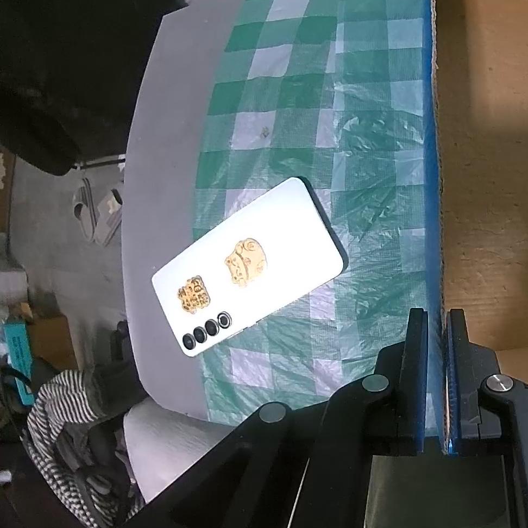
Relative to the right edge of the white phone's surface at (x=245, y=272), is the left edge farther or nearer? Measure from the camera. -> Farther
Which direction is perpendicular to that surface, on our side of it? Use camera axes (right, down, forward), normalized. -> [-0.39, 0.05, -0.92]
